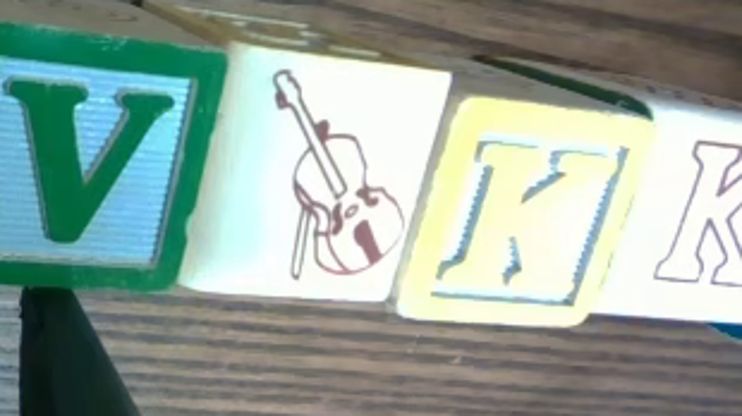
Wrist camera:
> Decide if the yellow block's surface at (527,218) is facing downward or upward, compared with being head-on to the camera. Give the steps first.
Normal (right, down, forward): x=0.56, y=0.38, z=-0.74
Result: Down
